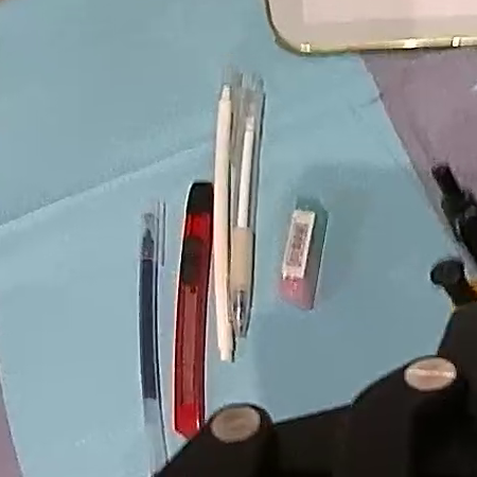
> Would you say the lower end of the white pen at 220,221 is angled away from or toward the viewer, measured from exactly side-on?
toward
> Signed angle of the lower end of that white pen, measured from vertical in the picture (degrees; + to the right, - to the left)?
-1
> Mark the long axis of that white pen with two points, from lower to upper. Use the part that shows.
225,361 and 228,80
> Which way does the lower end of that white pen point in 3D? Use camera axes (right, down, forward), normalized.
[-0.01, 0.91, -0.41]
